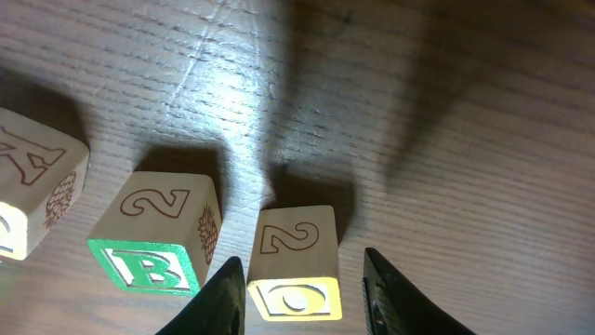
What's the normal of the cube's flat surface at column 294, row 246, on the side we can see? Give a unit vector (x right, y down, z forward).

x=-0.10, y=-0.81, z=-0.57

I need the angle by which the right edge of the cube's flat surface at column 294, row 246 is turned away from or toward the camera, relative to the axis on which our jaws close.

toward the camera by 6°

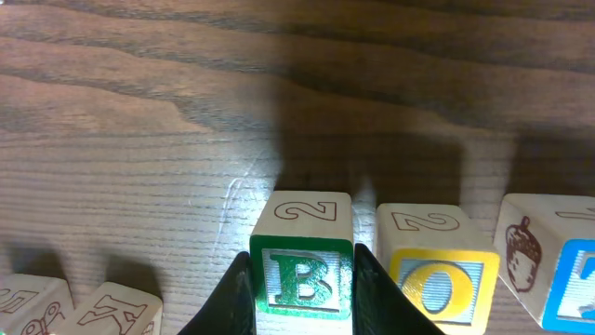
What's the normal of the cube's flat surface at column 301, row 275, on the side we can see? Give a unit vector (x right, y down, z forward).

x=-0.13, y=0.25, z=-0.96

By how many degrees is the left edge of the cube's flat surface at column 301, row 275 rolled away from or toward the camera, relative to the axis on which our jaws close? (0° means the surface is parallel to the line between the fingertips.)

away from the camera by 7°

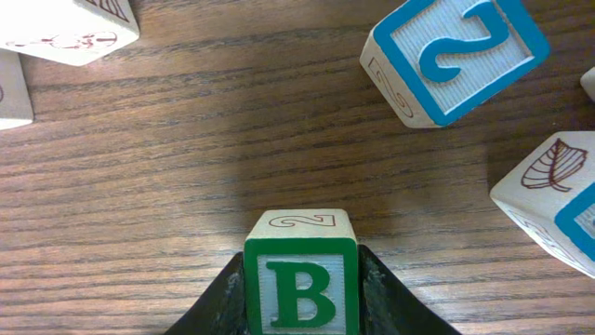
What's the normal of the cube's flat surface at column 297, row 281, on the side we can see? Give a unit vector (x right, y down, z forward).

x=-0.05, y=0.04, z=-1.00

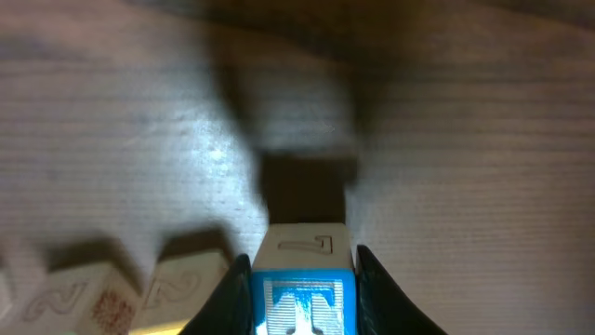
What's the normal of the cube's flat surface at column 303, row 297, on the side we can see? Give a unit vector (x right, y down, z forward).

x=-0.08, y=0.14, z=-0.99

